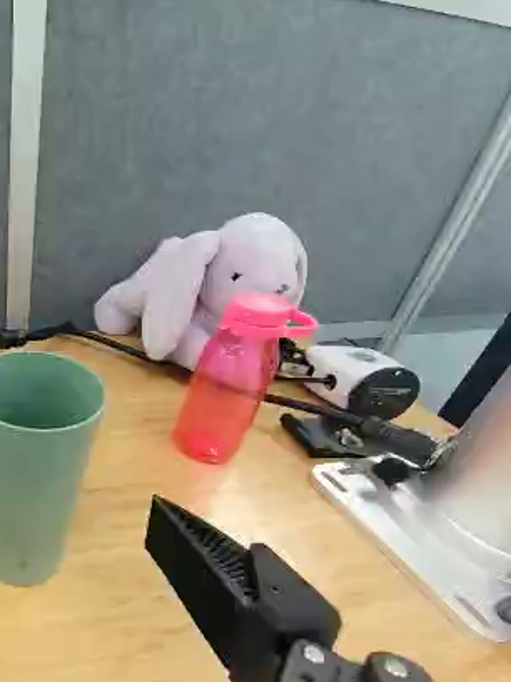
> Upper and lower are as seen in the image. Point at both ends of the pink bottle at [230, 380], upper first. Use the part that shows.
[267, 294] and [196, 459]
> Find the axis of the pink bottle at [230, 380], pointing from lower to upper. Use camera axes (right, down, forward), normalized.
[0.31, -0.91, -0.28]
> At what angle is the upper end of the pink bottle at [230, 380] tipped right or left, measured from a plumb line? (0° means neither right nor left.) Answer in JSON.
{"direction": "none", "degrees": 0}
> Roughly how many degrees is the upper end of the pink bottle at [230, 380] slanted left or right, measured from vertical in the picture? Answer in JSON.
{"direction": "right", "degrees": 23}
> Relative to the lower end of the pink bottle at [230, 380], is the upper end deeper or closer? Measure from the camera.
Closer.
